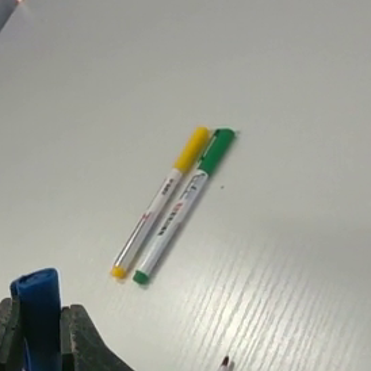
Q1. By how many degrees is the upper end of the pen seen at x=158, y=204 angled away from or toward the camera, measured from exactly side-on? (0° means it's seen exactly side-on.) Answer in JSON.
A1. {"direction": "away", "degrees": 17}

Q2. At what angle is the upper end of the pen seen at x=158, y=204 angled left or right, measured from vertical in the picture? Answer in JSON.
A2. {"direction": "right", "degrees": 32}

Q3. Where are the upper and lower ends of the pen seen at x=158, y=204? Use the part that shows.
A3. x=205, y=128 and x=113, y=276

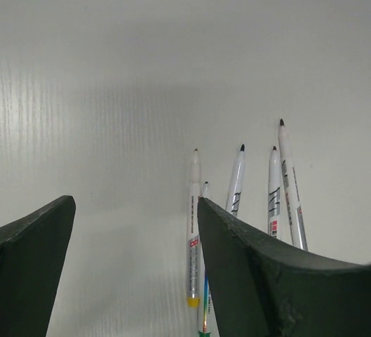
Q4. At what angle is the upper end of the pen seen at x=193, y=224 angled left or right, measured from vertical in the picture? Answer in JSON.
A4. {"direction": "right", "degrees": 2}

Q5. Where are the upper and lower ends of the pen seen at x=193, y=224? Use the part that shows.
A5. x=195, y=149 and x=190, y=306

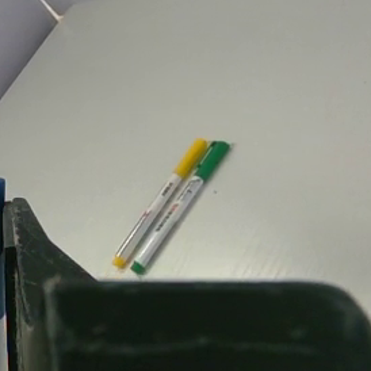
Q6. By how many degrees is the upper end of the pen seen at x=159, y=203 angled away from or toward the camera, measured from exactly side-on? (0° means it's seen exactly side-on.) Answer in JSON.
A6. {"direction": "away", "degrees": 14}

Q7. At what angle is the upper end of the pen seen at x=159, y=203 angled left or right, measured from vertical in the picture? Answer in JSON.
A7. {"direction": "right", "degrees": 35}

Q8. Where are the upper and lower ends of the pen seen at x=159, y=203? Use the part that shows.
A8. x=204, y=139 and x=114, y=265

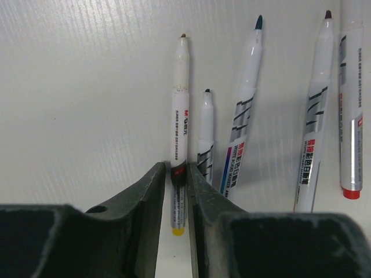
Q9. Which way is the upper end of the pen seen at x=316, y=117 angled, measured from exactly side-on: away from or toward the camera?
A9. toward

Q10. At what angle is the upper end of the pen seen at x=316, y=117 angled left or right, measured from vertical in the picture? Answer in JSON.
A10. {"direction": "right", "degrees": 7}

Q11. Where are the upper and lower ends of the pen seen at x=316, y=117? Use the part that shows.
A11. x=329, y=10 and x=303, y=213

